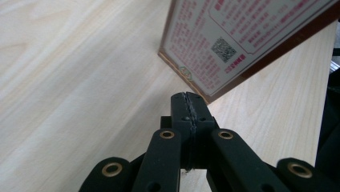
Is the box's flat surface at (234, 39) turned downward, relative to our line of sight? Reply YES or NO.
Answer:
YES
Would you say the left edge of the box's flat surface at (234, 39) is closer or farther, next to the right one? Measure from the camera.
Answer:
farther
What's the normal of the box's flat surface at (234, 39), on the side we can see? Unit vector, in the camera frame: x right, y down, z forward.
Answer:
x=-0.69, y=0.60, z=-0.41
